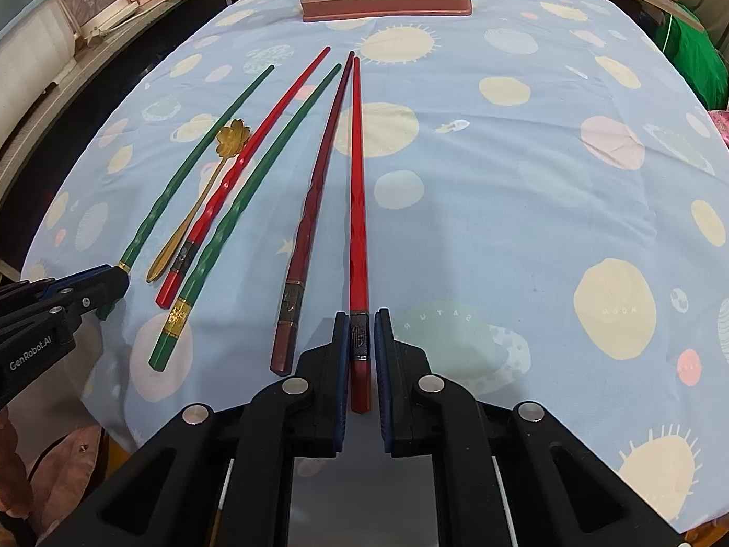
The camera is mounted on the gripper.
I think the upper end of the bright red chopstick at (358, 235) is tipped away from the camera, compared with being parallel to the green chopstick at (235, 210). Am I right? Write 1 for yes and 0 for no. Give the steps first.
Ends: upper (356, 57); lower (360, 413)
Axis, lower to upper (right, down, forward): x=-0.02, y=-0.89, z=0.45
Other ends: upper (340, 64); lower (155, 370)
Other axis, lower to upper: x=0.35, y=-0.88, z=0.33
Result: 1
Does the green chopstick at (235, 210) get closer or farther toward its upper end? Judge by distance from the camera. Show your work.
Ends: upper (340, 64); lower (155, 370)
Axis, lower to upper (right, down, forward): x=0.35, y=-0.88, z=0.33
Result: farther
